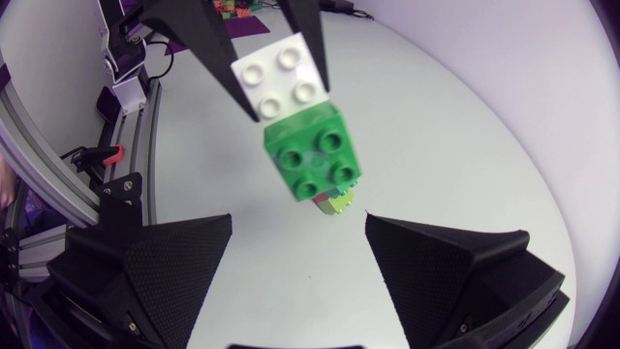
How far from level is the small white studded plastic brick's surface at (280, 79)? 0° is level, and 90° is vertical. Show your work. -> Normal (right, down, forward): x=0.09, y=0.48, z=-0.88
Up: x=0.10, y=-0.55, z=-0.83
Result: 62 deg.
